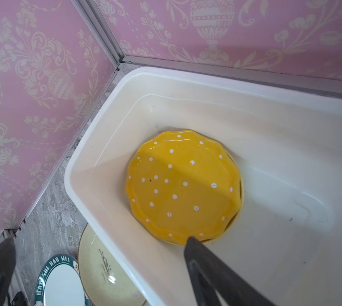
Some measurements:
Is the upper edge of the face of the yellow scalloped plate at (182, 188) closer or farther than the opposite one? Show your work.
Normal (right, down, forward): (-0.21, -0.33, -0.92)
Result: farther
